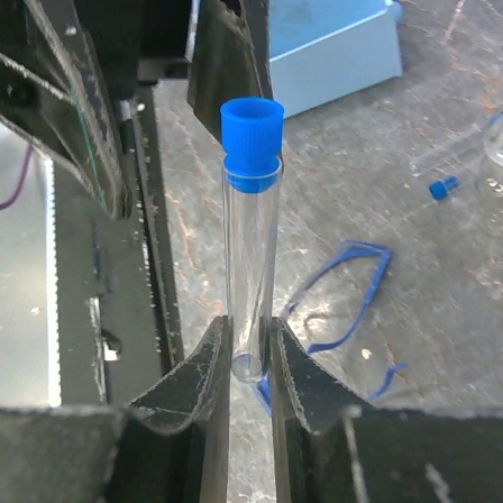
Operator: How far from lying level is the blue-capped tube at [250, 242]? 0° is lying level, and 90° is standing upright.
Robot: 54°
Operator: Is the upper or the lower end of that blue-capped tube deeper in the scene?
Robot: the lower end
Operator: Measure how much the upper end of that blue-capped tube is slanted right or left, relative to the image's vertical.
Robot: 0°
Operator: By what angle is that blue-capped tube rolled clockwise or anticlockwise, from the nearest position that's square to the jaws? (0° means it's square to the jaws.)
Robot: clockwise by 1°
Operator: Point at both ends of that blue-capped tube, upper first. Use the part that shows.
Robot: [250, 98] and [250, 382]
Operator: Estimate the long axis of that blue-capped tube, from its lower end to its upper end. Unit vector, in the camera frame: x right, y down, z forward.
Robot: (0.00, -0.78, -0.63)
